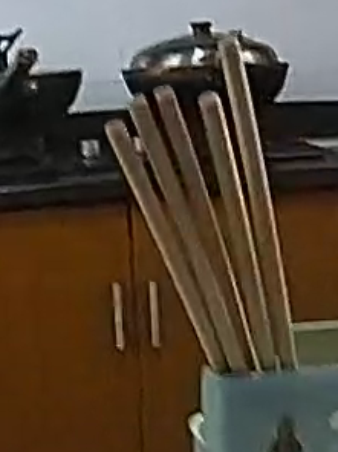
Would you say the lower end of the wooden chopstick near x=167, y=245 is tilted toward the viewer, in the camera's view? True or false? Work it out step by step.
Ends: lower x=221, y=372; upper x=111, y=119
Axis, upper to lower (right, down, forward): x=0.33, y=0.78, z=0.53
Result: False
